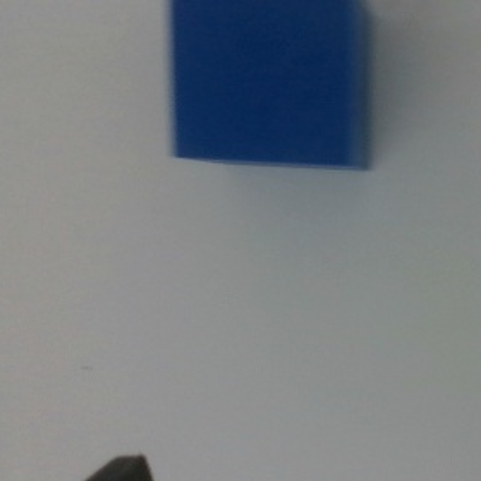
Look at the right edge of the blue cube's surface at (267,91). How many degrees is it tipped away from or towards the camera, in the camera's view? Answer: Towards by 16 degrees.
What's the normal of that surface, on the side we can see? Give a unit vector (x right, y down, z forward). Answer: [-0.30, 0.08, -0.95]
